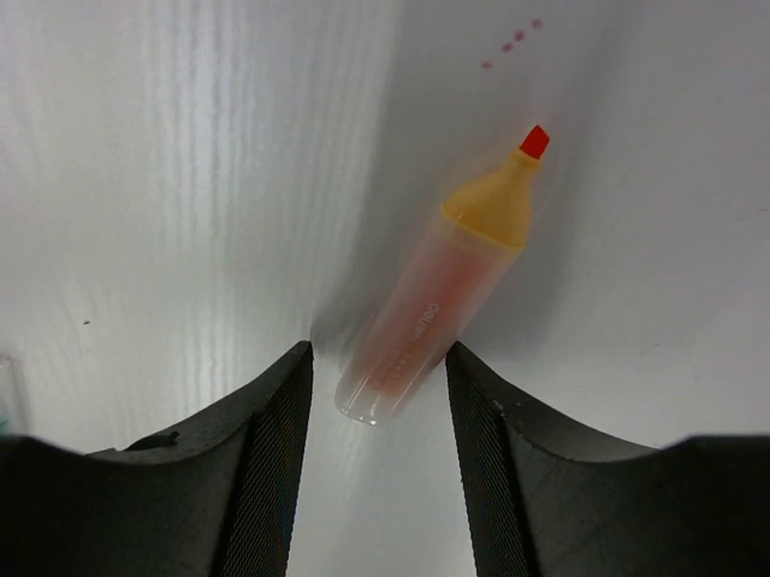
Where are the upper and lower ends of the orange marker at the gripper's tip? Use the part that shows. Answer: (x=546, y=130) and (x=356, y=422)
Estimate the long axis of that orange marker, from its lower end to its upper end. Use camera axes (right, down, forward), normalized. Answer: (0.43, -0.76, -0.48)
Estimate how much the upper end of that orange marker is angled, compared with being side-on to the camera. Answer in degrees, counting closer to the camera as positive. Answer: 28
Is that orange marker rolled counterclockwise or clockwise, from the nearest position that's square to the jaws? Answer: CW
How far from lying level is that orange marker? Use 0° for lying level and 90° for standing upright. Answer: 4 degrees
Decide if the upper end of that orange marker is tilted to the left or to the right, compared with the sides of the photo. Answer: right
